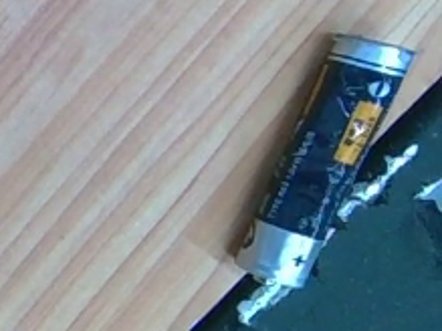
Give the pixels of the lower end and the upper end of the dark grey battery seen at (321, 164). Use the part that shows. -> (265, 281) and (380, 41)
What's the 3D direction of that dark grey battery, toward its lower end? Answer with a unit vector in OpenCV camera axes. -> x=-0.36, y=0.93, z=0.09
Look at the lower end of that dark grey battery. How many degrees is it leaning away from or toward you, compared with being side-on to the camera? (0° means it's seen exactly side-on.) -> Away from me by 3 degrees.
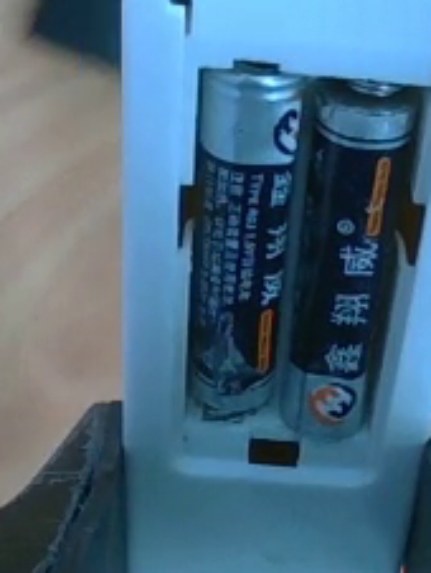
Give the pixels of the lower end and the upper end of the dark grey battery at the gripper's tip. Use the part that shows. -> (228, 418) and (254, 66)
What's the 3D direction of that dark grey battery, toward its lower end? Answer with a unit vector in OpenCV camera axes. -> x=-0.05, y=0.83, z=0.56
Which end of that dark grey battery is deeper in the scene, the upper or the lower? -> The lower end.
